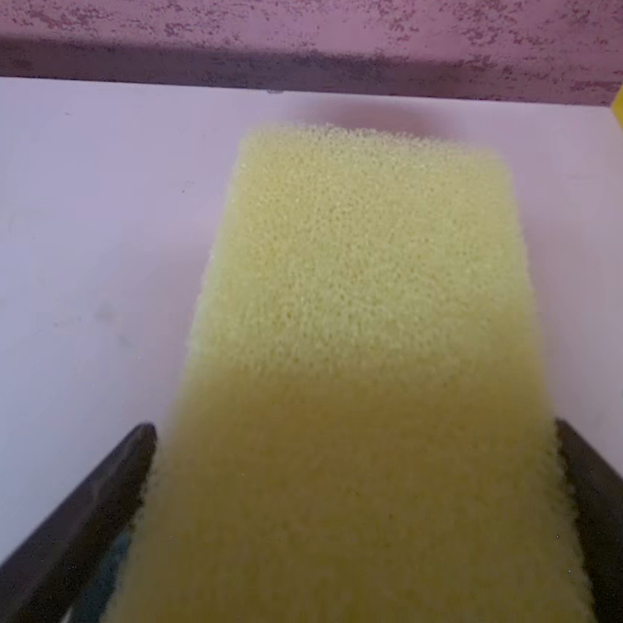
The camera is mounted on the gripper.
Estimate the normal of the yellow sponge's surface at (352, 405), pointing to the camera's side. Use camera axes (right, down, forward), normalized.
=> x=0.02, y=-0.48, z=-0.88
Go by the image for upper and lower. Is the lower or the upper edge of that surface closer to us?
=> Lower.
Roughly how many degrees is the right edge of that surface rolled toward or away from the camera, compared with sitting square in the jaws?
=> 4° away.
